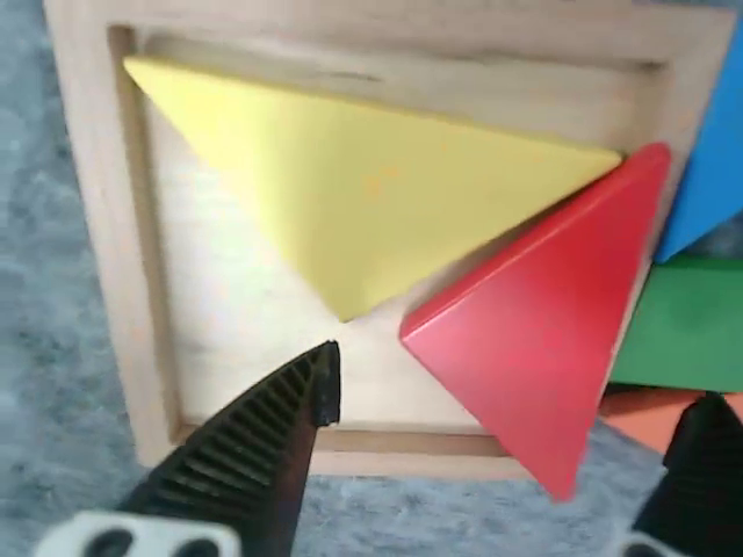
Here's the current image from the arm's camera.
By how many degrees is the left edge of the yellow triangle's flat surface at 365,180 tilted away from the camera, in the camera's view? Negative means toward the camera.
3
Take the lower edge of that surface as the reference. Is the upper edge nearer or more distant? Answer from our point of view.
nearer
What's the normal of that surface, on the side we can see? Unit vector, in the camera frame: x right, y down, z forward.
[-0.04, 0.51, -0.86]
